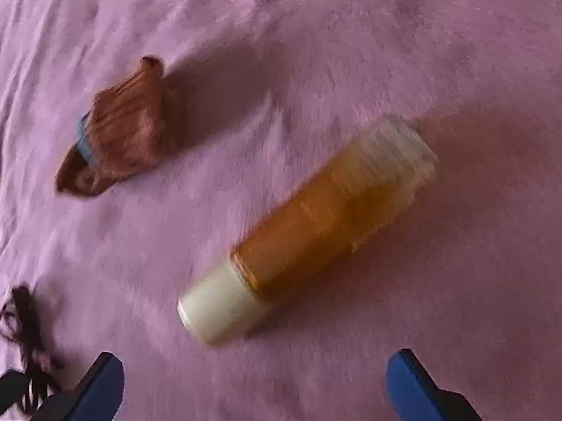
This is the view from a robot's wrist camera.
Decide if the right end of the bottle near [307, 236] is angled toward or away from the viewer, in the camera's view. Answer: Toward the viewer.
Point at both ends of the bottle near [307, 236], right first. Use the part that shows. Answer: [422, 137] and [190, 334]
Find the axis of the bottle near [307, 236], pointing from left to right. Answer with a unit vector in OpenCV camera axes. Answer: (0.73, -0.65, -0.20)
